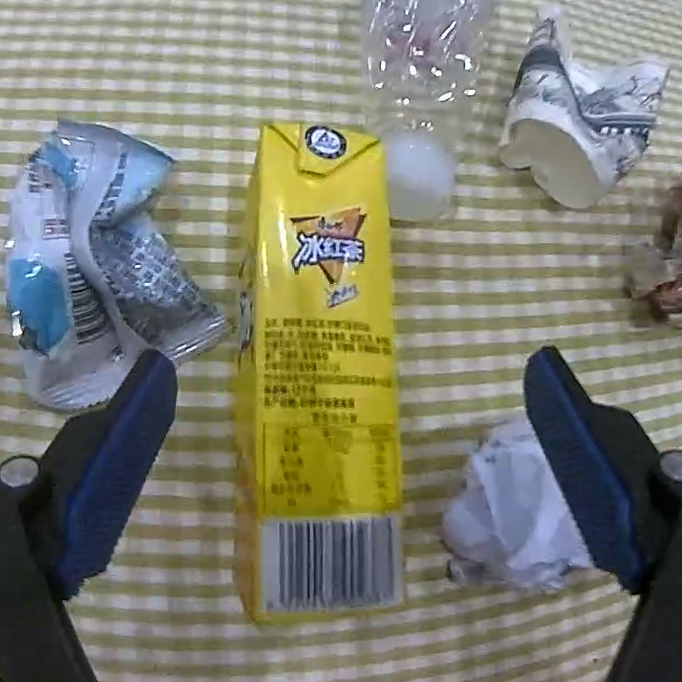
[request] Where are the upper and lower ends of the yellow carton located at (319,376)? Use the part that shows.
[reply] (328,125) and (314,623)
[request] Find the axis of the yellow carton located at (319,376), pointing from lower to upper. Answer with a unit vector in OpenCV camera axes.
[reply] x=0.02, y=-0.97, z=0.24
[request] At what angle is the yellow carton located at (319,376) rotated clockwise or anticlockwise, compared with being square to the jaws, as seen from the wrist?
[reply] clockwise by 1°
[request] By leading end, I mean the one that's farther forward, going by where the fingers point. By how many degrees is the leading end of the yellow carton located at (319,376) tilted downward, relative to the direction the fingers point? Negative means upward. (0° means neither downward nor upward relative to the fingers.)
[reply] -48
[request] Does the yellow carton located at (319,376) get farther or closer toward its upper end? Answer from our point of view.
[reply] farther
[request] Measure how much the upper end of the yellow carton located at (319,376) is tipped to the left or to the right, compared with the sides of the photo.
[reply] to the right by 2°
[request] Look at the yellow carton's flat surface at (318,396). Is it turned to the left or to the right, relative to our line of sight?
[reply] to the right
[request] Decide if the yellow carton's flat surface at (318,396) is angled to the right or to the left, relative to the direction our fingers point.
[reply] to the right
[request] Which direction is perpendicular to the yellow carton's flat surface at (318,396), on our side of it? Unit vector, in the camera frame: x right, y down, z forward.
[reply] x=0.22, y=-0.23, z=-0.95
